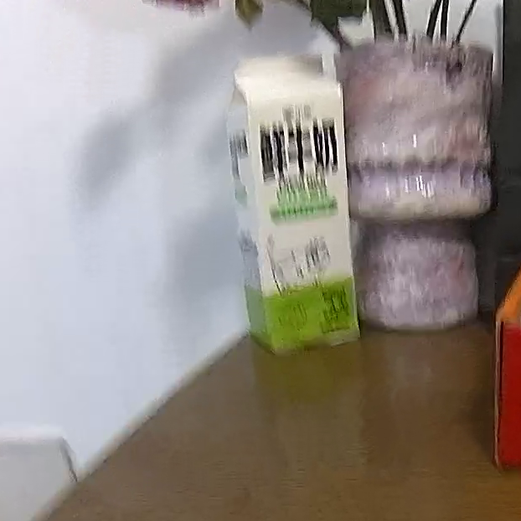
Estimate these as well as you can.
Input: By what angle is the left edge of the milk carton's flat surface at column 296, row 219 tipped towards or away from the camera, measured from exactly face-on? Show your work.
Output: Normal (right, down, forward): [0.25, 0.10, -0.96]
Result: 18 degrees towards the camera
